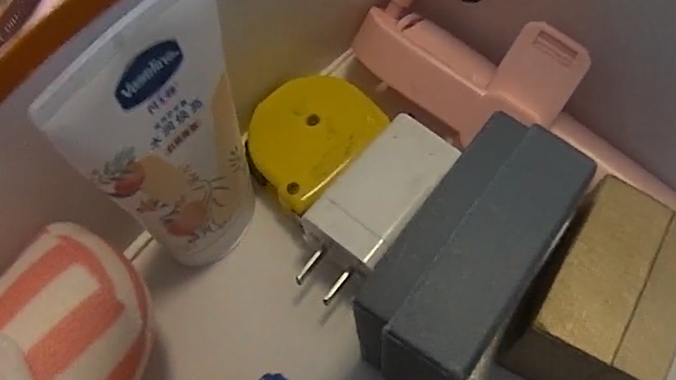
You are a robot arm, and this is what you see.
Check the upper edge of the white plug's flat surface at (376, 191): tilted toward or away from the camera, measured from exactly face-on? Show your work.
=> Normal (right, down, forward): (-0.07, -0.46, -0.88)
Result: Away.
